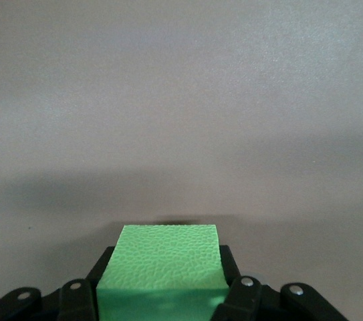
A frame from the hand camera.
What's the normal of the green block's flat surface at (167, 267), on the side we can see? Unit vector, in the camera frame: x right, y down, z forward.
(-0.01, -0.97, -0.23)

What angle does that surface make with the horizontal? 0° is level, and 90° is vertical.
85 degrees.

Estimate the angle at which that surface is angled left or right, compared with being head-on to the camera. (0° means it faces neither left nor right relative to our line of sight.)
Left by 3 degrees.

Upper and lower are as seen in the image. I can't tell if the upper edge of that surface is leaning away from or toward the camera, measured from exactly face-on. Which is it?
Away.

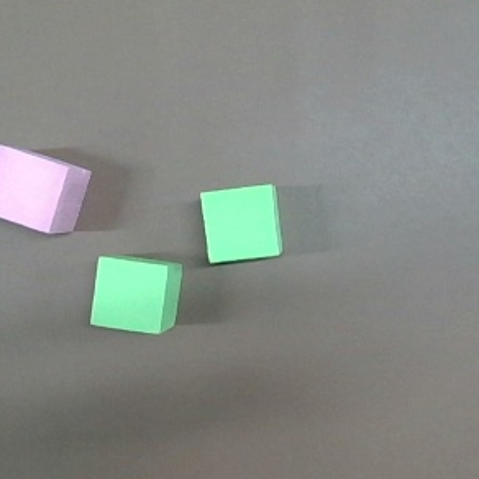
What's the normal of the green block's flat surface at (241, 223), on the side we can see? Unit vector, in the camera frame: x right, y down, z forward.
(-0.15, 0.06, -0.99)

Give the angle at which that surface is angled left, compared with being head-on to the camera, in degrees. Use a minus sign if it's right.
8

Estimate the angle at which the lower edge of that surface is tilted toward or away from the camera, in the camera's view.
Away by 2 degrees.

